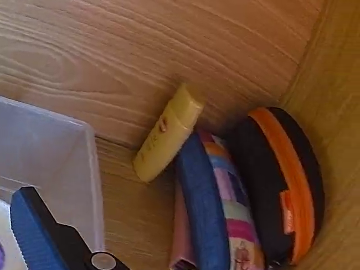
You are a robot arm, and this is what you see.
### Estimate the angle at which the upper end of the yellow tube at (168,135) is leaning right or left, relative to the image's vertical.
33° right

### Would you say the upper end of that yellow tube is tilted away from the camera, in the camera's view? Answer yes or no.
no

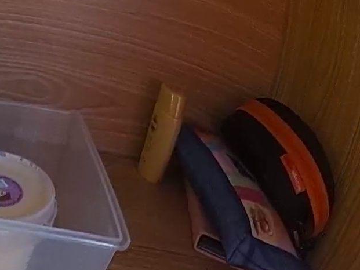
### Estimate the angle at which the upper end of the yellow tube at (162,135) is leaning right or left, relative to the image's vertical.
18° right

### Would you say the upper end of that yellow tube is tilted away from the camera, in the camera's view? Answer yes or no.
no

